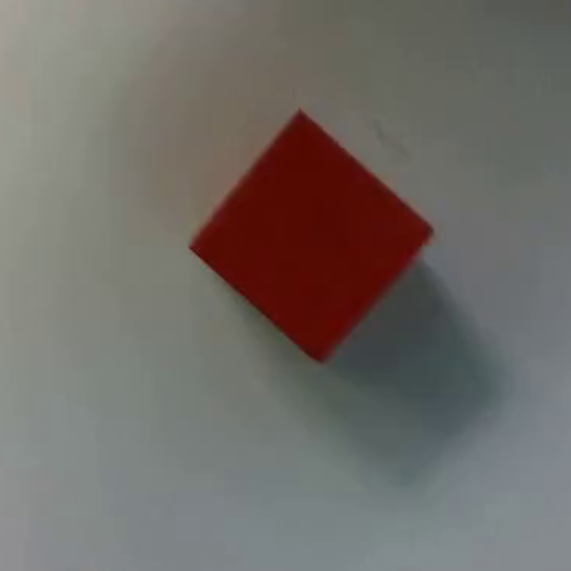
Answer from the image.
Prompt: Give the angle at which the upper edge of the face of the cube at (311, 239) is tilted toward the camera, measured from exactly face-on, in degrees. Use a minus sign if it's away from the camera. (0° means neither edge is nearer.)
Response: -3

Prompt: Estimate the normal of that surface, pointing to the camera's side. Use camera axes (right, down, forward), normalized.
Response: x=0.01, y=-0.01, z=-1.00

